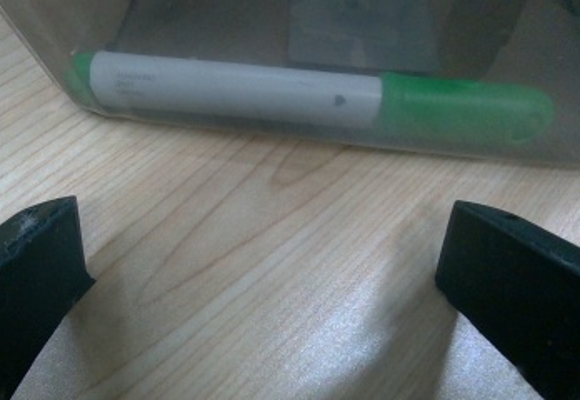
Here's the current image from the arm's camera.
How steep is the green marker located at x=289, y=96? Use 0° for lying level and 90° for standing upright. 2°
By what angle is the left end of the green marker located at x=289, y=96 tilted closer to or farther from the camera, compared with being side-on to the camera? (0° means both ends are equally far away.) 5° closer
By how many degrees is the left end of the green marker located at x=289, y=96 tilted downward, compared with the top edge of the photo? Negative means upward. -5
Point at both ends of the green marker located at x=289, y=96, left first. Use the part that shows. x=69, y=75 and x=551, y=121
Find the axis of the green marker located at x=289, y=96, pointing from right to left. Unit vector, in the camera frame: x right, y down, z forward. x=-0.99, y=-0.11, z=-0.10
